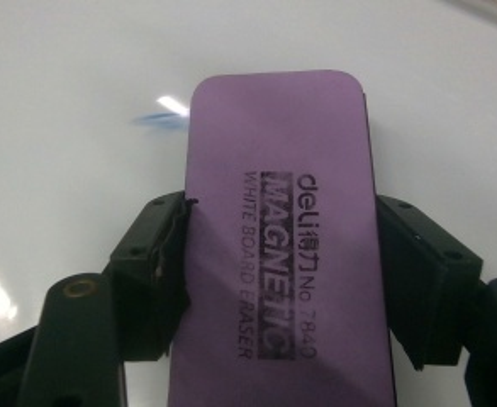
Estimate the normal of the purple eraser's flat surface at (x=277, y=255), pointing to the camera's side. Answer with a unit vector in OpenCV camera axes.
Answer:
(-0.07, -0.25, -0.97)
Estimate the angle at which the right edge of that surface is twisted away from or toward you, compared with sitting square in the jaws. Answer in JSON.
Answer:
{"direction": "toward", "degrees": 6}
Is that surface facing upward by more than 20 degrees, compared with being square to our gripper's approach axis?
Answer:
yep
